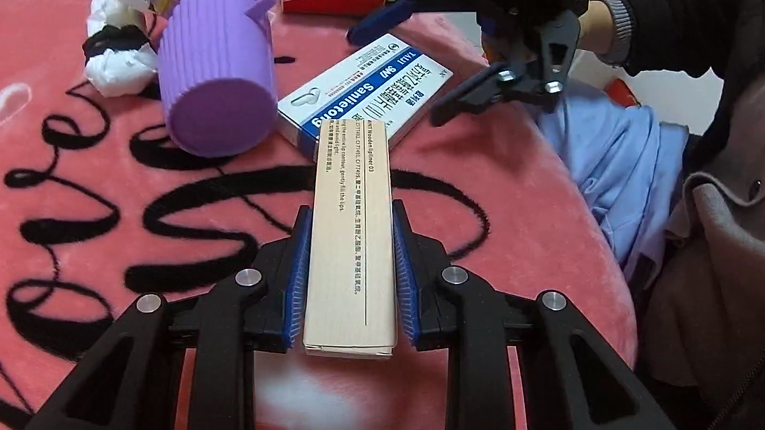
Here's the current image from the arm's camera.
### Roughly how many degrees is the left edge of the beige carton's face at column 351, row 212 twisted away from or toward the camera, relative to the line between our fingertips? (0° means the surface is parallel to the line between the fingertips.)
Away by 2°

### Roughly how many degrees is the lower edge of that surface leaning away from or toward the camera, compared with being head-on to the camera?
Toward by 30°

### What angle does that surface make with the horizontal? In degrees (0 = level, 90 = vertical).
14°

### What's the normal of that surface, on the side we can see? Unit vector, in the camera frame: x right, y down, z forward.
[0.07, -0.49, -0.87]

